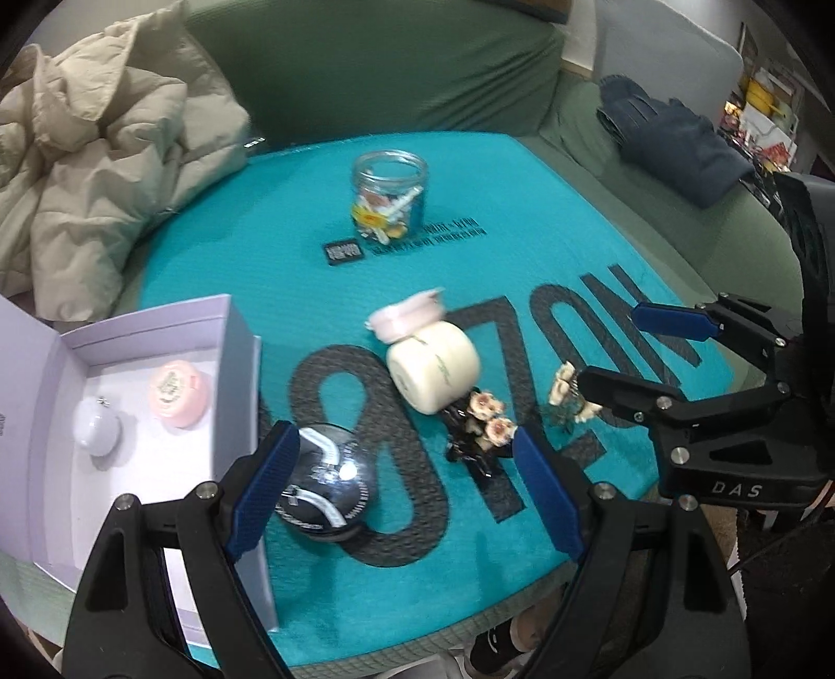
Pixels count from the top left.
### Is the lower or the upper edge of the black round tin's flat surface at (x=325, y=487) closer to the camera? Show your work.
Normal (right, down, forward): x=0.16, y=-0.59, z=-0.79
Result: the lower edge

